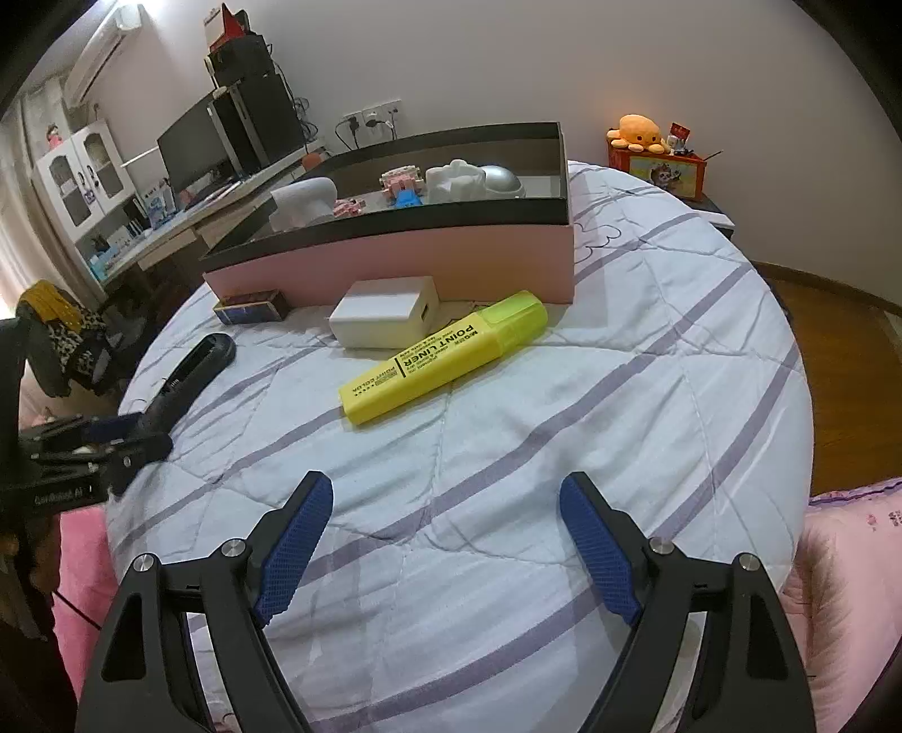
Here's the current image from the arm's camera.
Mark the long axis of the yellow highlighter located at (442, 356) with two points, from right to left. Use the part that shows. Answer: (541, 302) and (344, 413)
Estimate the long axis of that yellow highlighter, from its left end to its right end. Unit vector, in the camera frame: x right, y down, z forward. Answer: x=0.87, y=-0.49, z=0.10
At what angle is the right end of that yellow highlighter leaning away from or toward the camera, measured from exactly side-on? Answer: 6 deg away
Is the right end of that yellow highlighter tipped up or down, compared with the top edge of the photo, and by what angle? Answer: 29 deg up
